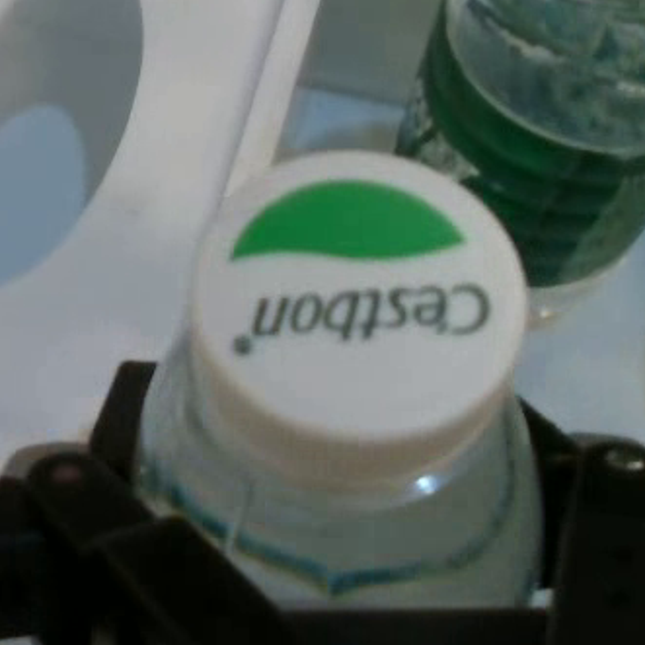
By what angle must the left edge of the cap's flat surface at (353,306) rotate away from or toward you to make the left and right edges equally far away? turn it 2° away from me
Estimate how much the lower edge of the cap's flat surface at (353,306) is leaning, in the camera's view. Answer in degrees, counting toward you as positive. 33
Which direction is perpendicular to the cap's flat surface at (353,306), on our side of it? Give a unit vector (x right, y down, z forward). [0.01, -0.53, -0.85]
